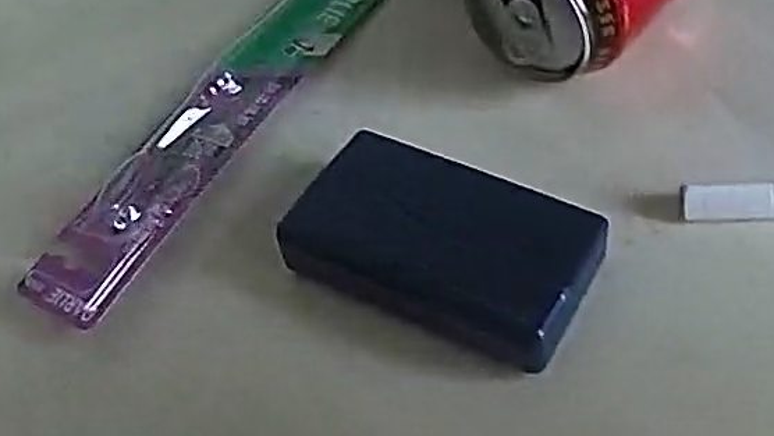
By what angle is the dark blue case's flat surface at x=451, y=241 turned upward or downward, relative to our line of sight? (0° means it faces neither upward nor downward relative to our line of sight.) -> 38° up
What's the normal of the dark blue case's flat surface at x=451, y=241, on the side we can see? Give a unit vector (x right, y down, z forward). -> (-0.13, -0.64, -0.76)
